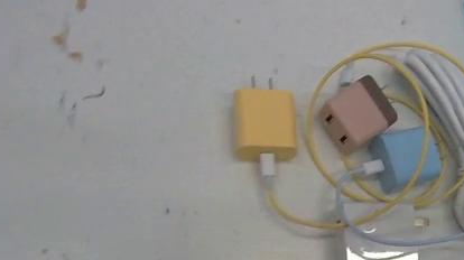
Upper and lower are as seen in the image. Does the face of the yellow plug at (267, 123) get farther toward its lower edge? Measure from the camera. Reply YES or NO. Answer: NO
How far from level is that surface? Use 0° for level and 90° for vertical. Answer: 1 degree.
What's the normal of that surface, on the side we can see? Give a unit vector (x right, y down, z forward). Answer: x=0.07, y=-0.41, z=-0.91
